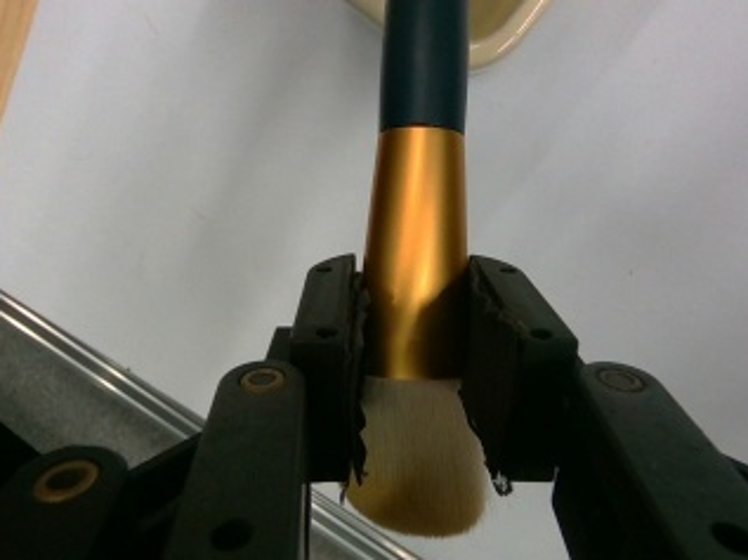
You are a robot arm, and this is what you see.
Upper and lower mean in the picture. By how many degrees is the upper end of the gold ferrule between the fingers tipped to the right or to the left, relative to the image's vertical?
2 degrees right
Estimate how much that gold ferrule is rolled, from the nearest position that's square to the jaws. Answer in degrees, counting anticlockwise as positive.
-3
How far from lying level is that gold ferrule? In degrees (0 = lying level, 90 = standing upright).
24 degrees
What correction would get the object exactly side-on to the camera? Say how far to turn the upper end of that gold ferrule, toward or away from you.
Turn it 8 degrees toward me
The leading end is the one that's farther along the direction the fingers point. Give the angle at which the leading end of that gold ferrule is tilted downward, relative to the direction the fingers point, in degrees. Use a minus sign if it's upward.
-69
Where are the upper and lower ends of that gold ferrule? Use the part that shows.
(421,128) and (411,379)
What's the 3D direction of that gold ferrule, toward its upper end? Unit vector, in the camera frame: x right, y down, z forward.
[0.04, -1.00, 0.08]
